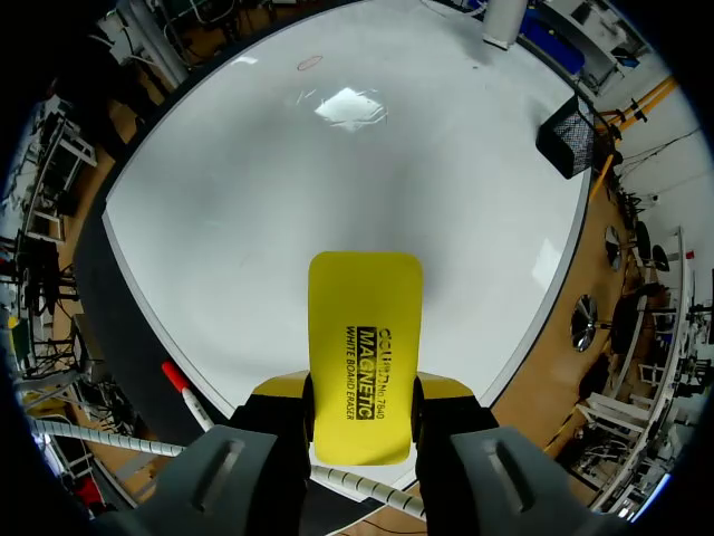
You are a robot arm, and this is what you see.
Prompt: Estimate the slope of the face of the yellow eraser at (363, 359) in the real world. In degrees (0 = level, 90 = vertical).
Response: 2°

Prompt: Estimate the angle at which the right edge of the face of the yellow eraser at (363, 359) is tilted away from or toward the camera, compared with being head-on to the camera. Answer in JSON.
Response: {"direction": "none", "degrees": 0}

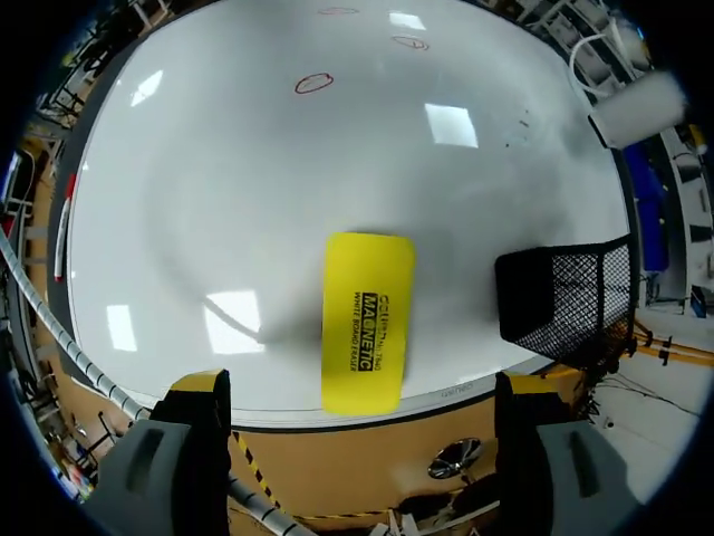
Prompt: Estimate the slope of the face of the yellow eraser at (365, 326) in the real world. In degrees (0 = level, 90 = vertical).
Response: 1°

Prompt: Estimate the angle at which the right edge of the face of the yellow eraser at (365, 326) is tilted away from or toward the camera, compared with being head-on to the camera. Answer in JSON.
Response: {"direction": "away", "degrees": 7}

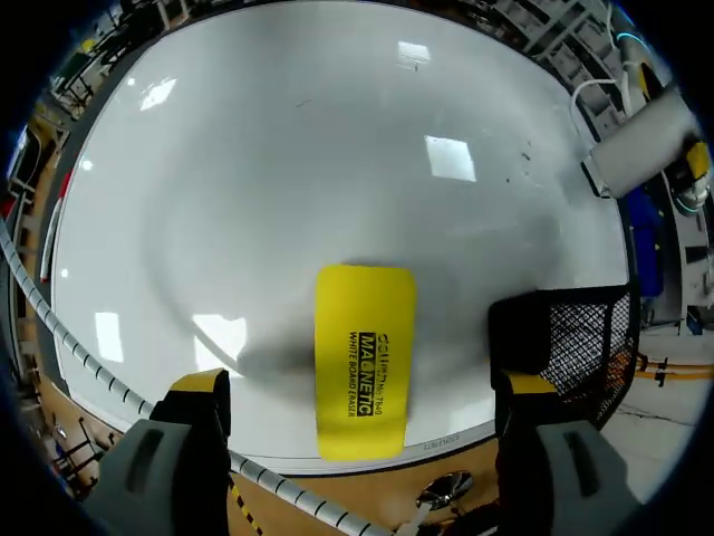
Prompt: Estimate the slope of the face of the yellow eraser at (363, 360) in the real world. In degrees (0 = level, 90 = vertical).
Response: 0°

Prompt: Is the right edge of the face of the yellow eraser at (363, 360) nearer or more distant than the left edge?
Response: more distant

